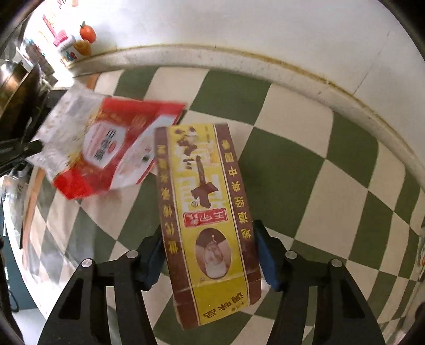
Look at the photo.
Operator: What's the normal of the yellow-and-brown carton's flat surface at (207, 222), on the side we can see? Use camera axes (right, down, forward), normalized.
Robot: (0.18, -0.36, -0.92)
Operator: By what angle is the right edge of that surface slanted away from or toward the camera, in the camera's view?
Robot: 9° away
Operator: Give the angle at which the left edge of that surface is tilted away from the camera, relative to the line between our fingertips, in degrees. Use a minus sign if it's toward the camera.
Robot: -10
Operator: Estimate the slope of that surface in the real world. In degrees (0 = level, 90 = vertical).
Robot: 17°
